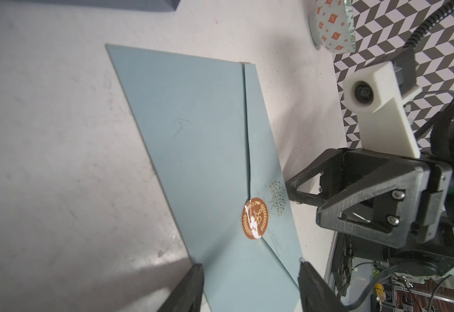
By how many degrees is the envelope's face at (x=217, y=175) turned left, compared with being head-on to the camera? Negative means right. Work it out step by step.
Normal (right, down, forward): x=0.69, y=-0.09, z=-0.72
Result: -40
